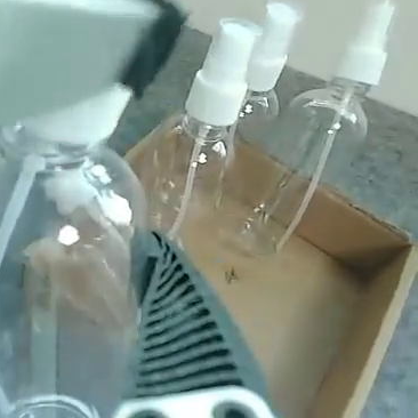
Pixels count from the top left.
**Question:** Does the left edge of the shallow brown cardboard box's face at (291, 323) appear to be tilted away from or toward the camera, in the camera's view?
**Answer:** Toward

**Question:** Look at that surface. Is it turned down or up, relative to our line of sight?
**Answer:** Up

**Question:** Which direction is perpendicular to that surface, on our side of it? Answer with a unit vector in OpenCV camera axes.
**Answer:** x=0.30, y=-0.59, z=-0.75

